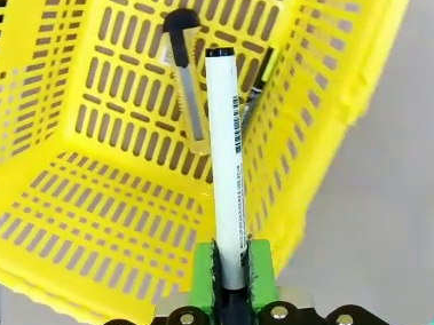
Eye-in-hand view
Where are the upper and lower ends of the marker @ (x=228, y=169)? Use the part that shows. (x=222, y=47) and (x=233, y=290)
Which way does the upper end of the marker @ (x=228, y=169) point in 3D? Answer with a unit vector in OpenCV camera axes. [-0.05, -0.95, -0.32]
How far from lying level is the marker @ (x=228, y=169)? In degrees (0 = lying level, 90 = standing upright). 5°
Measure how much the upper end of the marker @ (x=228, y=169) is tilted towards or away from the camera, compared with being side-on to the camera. 21° towards
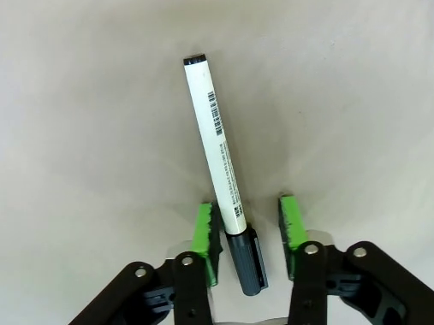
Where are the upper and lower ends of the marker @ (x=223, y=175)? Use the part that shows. (x=192, y=56) and (x=256, y=294)
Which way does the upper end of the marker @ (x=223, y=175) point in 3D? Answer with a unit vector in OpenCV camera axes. [-0.24, -0.89, -0.38]
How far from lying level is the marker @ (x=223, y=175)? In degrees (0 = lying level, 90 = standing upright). 2°
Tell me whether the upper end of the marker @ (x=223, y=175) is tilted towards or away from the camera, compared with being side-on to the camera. towards
